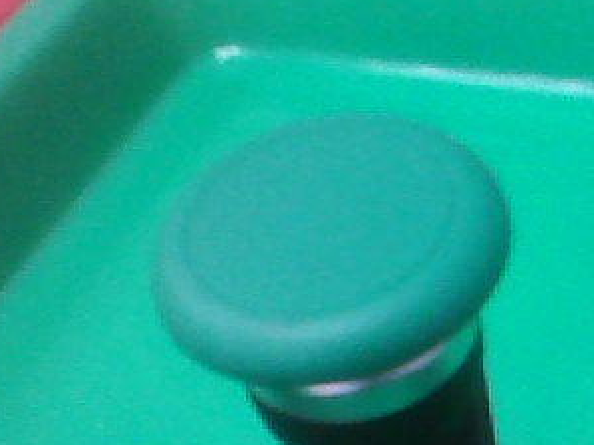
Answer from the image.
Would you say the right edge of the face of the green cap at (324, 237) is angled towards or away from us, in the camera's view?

towards

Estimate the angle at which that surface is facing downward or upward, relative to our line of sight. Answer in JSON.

{"direction": "up", "degrees": 46}

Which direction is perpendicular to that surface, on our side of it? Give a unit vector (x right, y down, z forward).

[-0.21, -0.71, -0.67]

